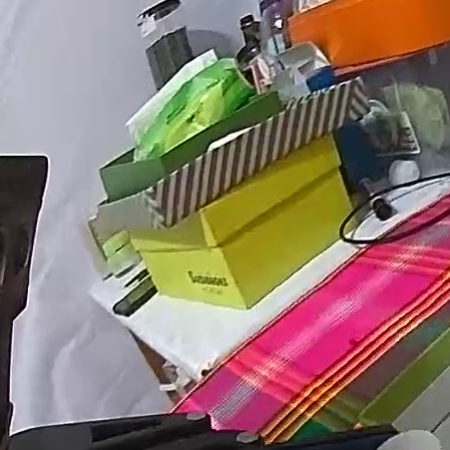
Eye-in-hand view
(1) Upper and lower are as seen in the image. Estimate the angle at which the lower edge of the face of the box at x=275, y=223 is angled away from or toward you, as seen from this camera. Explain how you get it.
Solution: Normal (right, down, forward): (0.41, 0.04, -0.91)
Result: 3° away.
